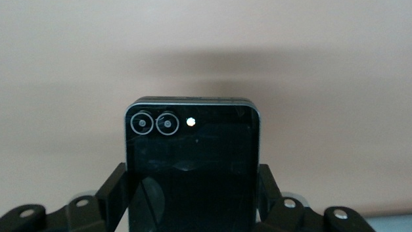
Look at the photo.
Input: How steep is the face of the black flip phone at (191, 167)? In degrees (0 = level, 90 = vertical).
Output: 7 degrees
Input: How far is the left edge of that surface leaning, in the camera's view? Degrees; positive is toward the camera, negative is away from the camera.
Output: -5
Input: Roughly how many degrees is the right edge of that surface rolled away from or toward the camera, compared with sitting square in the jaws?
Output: 1 degree toward the camera
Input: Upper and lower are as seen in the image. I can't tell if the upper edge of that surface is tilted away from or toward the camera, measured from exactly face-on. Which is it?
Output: toward the camera
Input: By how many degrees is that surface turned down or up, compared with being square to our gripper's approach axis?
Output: 2 degrees down
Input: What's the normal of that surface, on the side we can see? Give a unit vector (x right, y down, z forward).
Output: x=-0.03, y=0.26, z=-0.96
